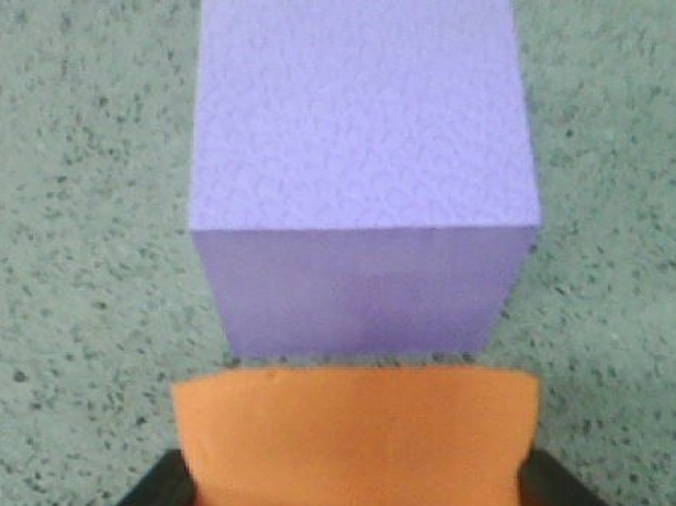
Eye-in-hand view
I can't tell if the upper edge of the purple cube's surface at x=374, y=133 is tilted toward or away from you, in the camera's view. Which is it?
away
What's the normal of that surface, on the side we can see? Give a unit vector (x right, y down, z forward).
[-0.02, -0.50, -0.87]
